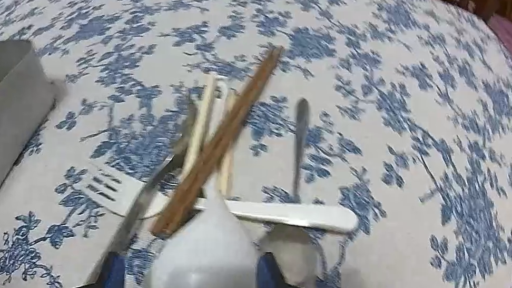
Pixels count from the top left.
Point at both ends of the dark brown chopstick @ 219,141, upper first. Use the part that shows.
280,46 and 159,237

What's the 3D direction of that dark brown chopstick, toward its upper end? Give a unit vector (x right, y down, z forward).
(0.32, -0.62, 0.72)

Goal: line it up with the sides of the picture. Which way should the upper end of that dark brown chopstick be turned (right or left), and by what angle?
turn it left by 32°

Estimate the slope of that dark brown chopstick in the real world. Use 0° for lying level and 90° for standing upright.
5°

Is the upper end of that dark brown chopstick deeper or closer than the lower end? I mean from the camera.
deeper

